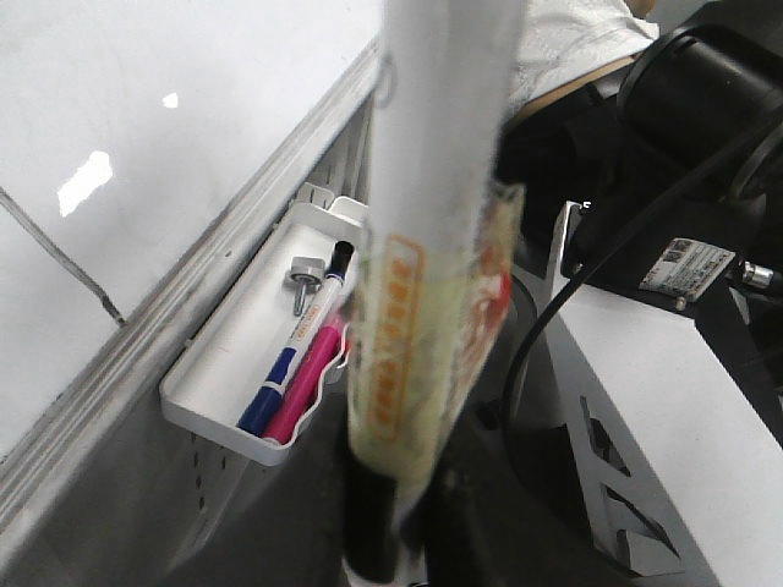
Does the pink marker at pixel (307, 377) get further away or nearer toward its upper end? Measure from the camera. further away
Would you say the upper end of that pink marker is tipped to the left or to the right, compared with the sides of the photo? right
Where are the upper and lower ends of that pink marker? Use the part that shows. (340, 315) and (273, 442)
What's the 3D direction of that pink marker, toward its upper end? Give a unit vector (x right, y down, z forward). (0.30, -0.66, 0.69)
